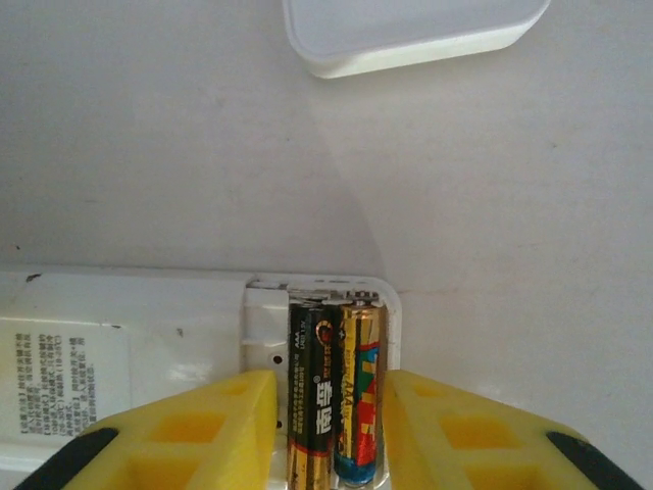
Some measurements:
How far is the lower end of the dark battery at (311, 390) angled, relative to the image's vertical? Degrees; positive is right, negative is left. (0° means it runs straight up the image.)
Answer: -2
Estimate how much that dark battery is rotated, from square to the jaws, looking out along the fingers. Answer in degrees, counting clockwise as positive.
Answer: 2
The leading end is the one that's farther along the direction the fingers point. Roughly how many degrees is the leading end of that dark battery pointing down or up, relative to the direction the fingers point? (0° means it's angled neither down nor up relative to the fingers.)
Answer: up by 66°
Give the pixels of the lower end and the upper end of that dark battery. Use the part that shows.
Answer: (308, 489) and (313, 303)
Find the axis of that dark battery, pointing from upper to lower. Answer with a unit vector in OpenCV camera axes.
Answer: [-0.03, 1.00, 0.04]
